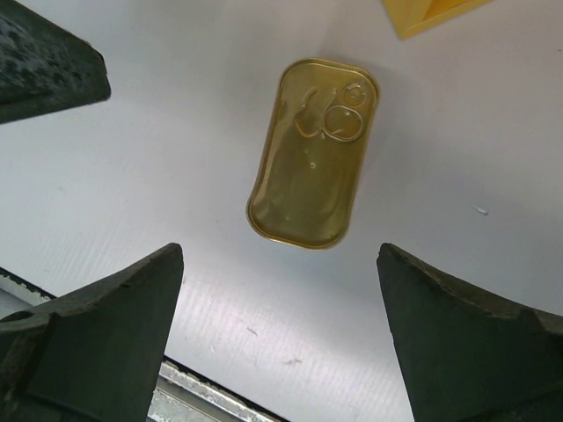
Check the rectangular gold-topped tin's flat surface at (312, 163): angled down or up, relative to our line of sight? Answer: Up
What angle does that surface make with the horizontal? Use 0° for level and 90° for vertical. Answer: 2°
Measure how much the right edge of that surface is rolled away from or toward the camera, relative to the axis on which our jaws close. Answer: Toward by 7°
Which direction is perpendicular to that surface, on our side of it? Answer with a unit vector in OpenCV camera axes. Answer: x=-0.12, y=-0.09, z=-0.99
